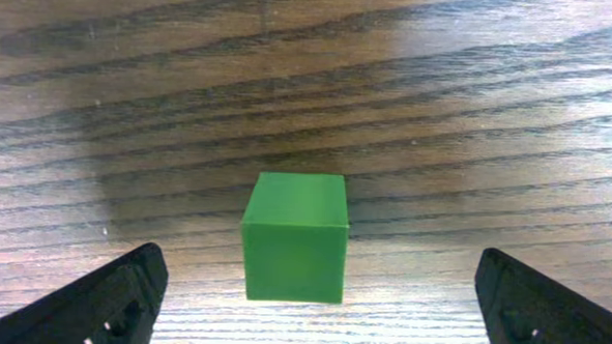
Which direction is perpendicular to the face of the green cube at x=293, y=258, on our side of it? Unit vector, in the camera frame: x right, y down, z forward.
[-0.05, 0.41, -0.91]
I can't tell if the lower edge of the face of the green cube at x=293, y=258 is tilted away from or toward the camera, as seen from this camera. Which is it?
away from the camera
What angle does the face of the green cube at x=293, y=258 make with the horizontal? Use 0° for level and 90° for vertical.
3°
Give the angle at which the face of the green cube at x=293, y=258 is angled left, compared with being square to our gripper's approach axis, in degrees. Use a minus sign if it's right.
0
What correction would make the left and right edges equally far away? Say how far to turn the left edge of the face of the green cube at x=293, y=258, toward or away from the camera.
turn it 6° toward the camera
